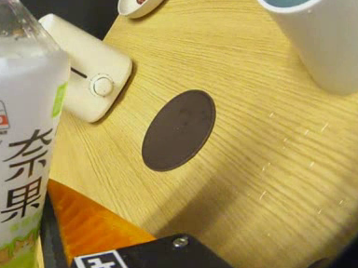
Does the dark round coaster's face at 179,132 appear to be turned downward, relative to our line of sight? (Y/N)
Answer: N
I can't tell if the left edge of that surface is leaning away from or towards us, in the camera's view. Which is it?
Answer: Away.
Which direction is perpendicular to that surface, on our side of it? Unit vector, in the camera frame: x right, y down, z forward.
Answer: [-0.62, -0.41, -0.67]
